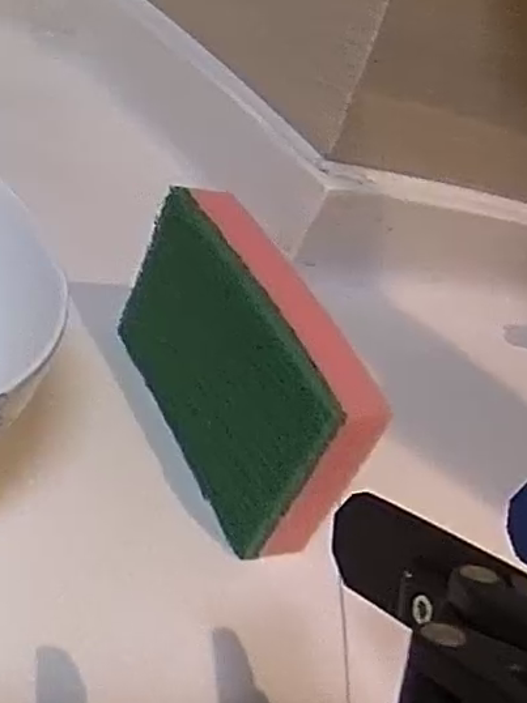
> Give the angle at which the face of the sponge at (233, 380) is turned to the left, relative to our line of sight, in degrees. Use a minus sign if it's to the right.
50
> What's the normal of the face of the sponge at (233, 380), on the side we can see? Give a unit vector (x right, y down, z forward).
[-0.74, 0.01, -0.67]
